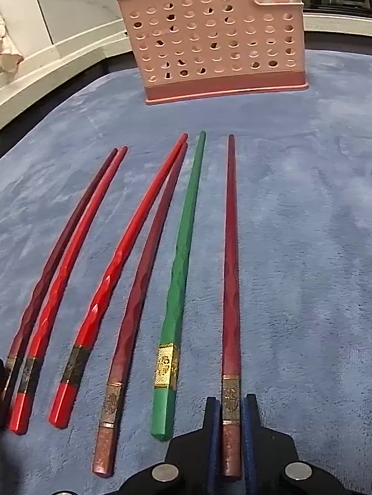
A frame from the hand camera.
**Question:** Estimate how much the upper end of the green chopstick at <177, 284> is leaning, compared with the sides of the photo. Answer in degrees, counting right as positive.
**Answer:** 8

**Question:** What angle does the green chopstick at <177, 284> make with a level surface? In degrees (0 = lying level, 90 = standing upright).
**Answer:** 1°.

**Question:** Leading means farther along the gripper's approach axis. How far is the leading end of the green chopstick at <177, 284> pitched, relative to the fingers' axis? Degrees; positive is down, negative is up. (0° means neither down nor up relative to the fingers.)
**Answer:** -43

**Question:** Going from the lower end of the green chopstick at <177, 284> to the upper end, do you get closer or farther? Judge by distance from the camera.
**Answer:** Farther.

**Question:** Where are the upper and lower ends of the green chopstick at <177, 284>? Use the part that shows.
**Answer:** <203, 131> and <161, 440>

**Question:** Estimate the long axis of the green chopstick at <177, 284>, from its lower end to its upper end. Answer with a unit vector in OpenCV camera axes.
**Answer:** [0.09, -0.70, 0.71]

